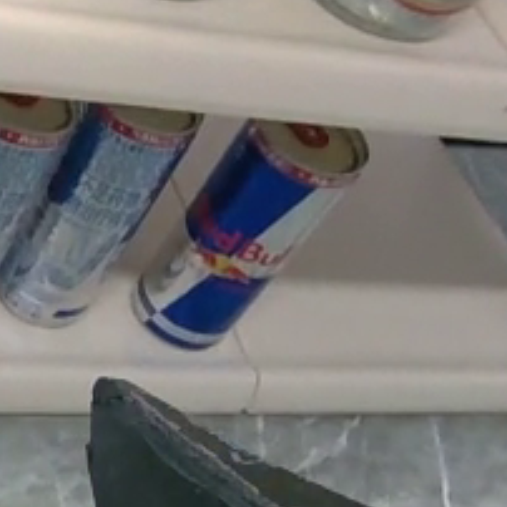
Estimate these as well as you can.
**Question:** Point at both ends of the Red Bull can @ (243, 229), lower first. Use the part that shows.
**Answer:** (163, 338) and (328, 113)

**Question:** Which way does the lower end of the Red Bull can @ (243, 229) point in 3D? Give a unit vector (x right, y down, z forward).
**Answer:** (-0.47, 0.66, 0.59)

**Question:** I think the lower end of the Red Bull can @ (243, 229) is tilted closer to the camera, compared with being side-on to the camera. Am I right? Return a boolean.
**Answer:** False

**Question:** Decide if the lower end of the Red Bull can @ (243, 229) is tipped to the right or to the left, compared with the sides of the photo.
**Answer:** To the left.

